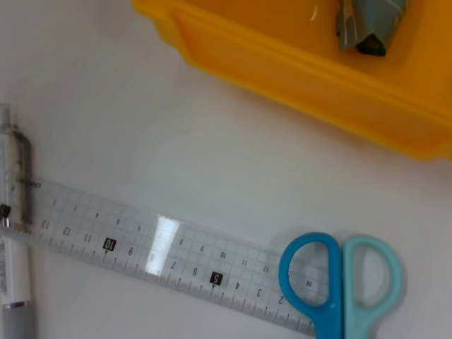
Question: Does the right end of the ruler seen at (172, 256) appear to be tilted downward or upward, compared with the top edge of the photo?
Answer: downward

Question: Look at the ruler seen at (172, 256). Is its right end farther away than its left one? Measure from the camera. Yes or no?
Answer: no

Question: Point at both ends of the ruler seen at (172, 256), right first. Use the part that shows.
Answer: (322, 309) and (12, 202)

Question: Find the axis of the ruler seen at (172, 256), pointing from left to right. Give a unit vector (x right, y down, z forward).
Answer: (0.94, 0.30, -0.14)

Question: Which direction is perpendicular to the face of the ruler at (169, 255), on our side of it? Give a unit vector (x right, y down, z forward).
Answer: (-0.07, -0.25, -0.97)

